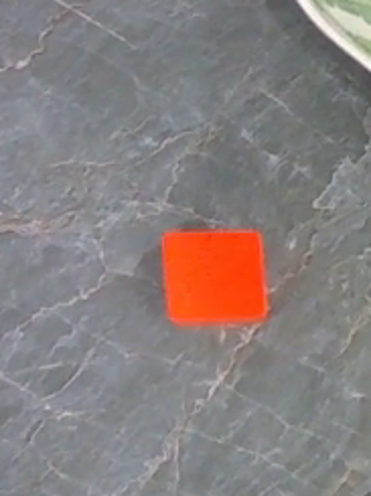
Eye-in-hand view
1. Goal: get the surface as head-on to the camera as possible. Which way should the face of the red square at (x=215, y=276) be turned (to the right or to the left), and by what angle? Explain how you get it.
Normal (right, down, forward): (-0.08, -0.11, -0.99)
Result: turn it to the right by 3 deg
